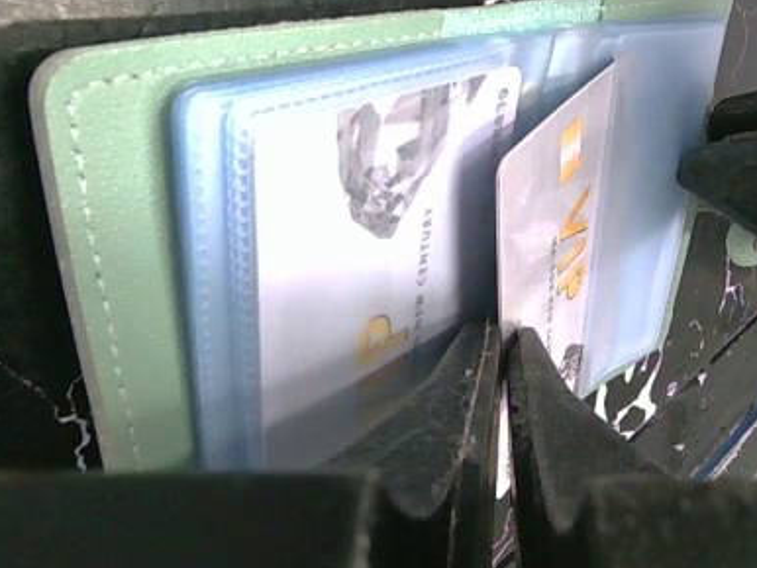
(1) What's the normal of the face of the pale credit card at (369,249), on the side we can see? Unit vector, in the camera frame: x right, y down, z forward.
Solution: x=0.67, y=0.38, z=-0.63
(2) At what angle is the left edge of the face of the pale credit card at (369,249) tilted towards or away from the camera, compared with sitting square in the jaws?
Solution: 51 degrees towards the camera.
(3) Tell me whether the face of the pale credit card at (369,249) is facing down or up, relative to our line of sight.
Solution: Down.
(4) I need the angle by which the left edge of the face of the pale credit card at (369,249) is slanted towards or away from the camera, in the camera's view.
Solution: 45 degrees towards the camera.
